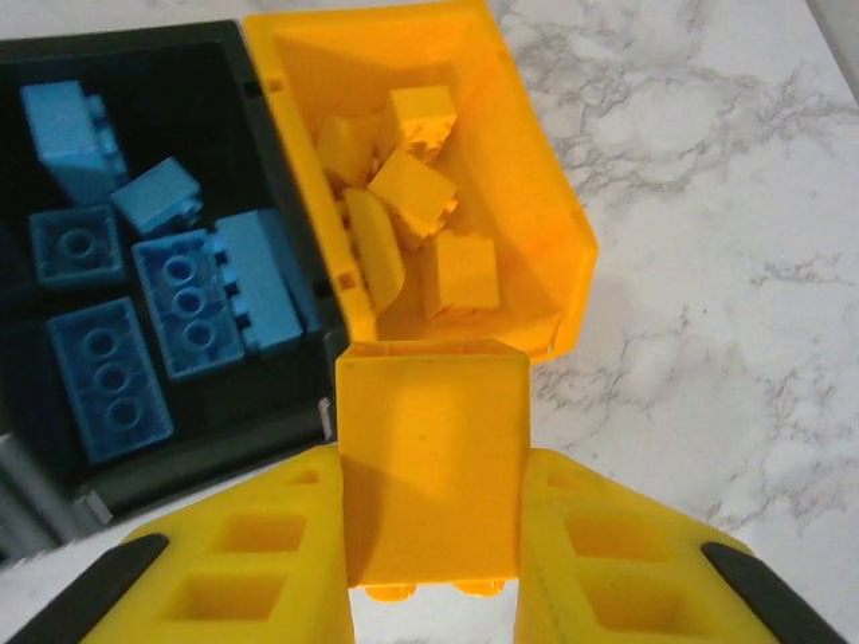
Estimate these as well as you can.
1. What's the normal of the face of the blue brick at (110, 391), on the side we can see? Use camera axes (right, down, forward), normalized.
(0.30, -0.23, -0.93)
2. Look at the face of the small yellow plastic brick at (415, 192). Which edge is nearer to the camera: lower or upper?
The lower edge
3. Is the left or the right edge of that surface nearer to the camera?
The left edge
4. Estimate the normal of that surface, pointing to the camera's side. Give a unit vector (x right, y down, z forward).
(0.30, -0.24, -0.92)
